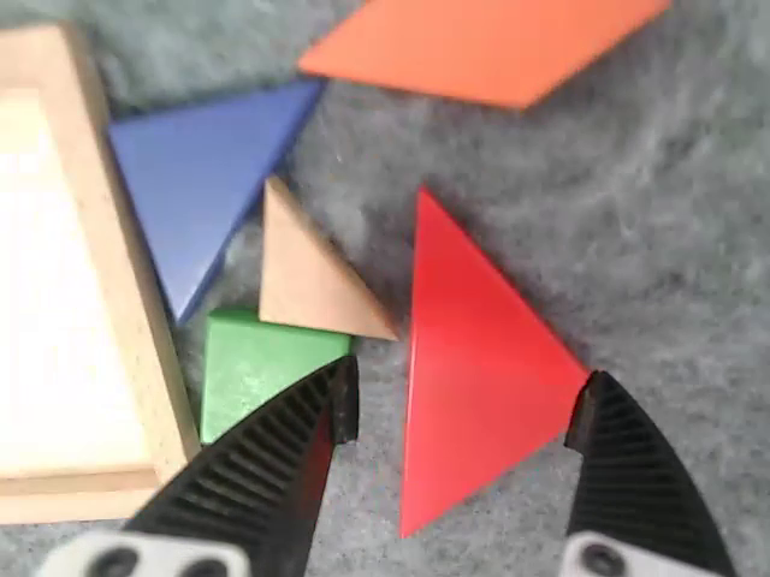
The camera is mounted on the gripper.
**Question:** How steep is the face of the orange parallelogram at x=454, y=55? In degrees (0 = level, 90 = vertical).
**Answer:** 1°.

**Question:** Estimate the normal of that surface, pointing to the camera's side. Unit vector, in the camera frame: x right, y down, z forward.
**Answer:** [-0.05, 0.32, -0.94]

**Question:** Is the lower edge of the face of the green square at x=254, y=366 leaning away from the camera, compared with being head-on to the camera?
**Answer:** Yes.

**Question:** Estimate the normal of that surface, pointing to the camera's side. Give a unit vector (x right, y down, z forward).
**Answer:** [-0.05, 0.28, -0.96]

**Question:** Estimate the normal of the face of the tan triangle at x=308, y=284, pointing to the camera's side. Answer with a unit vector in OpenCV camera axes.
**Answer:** [-0.04, 0.35, -0.93]

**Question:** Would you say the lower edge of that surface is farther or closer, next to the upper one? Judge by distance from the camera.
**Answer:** Farther.

